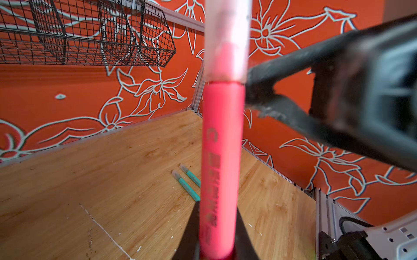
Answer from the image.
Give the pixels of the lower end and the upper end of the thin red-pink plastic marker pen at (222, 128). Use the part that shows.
(216, 259) and (228, 0)
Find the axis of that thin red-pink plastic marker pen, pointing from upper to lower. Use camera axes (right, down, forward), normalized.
(-0.03, 0.98, 0.22)
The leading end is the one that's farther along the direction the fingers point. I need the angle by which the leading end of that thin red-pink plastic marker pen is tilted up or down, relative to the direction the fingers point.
Up by 74°
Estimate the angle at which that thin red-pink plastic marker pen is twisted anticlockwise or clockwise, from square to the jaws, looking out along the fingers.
Clockwise by 2°
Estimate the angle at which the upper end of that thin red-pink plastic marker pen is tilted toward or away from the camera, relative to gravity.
Away by 16°
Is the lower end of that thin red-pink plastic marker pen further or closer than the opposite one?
Further
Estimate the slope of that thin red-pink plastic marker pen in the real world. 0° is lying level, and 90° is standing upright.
64°
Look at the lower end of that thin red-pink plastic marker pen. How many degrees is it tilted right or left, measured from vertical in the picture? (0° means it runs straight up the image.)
Left by 3°
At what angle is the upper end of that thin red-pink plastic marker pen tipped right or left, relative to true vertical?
Left by 22°
